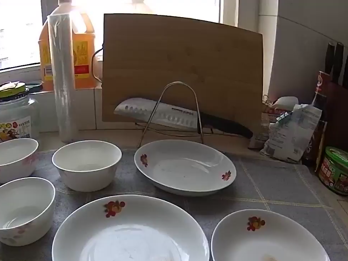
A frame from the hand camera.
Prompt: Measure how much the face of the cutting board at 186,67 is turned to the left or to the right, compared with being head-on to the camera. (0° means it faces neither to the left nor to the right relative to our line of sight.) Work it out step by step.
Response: Normal (right, down, forward): [0.16, 0.06, -0.99]
Result: Right by 12 degrees

